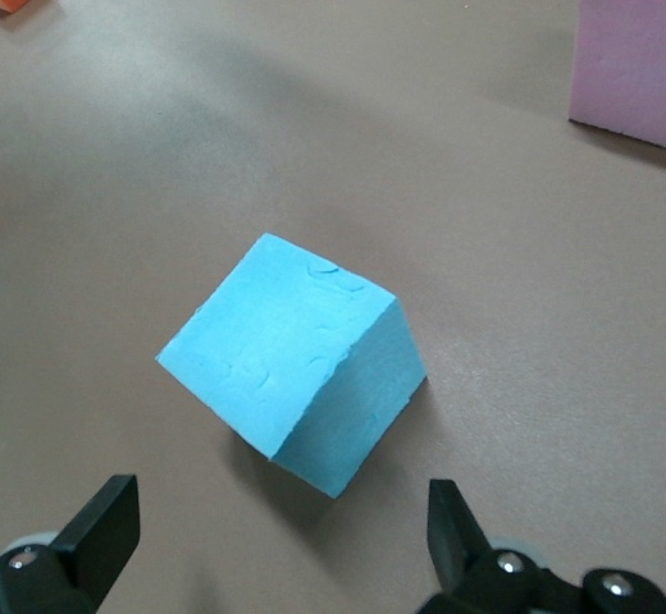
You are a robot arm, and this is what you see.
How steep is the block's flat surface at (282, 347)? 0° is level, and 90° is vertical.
2°
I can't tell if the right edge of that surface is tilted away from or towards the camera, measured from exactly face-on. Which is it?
Towards
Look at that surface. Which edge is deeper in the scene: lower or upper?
The upper edge
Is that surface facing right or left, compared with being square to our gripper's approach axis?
Left
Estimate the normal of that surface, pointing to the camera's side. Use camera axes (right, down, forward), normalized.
[-0.30, -0.48, -0.82]
